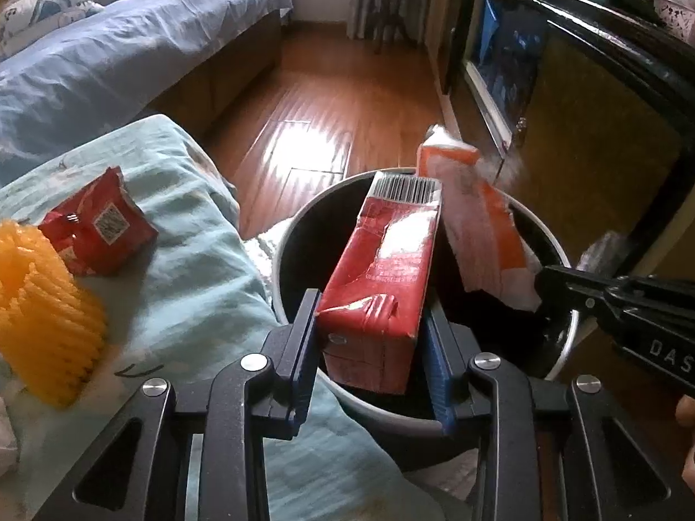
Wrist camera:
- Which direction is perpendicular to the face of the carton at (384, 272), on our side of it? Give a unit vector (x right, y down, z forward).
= x=-0.09, y=-0.70, z=-0.70
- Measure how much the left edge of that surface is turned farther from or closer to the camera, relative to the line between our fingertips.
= 3° farther from the camera
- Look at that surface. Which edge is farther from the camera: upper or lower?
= The upper edge
